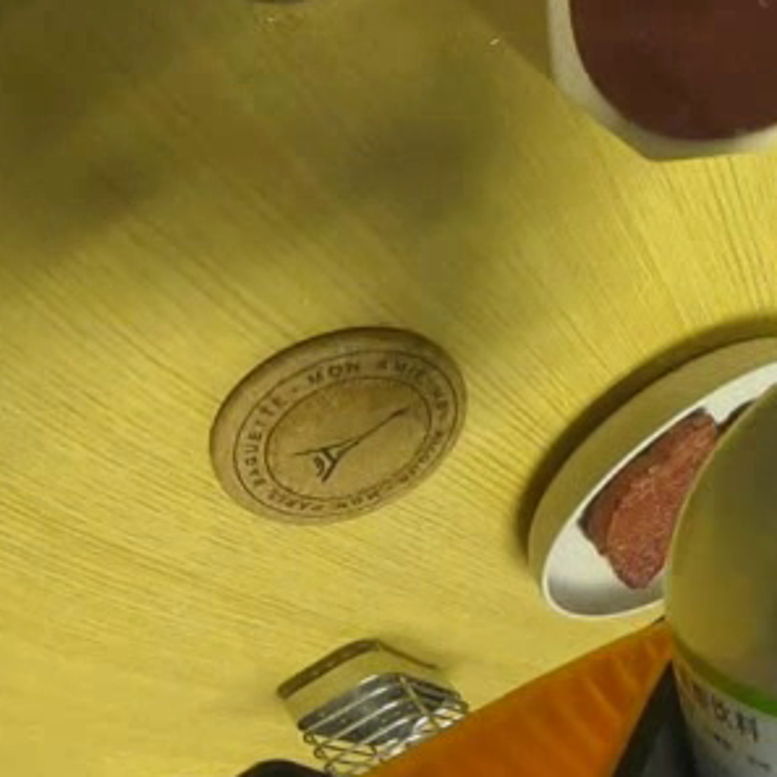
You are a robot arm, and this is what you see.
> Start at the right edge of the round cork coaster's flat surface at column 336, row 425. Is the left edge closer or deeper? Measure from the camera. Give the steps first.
Normal (right, down, forward): x=0.41, y=0.59, z=-0.70
Result: closer
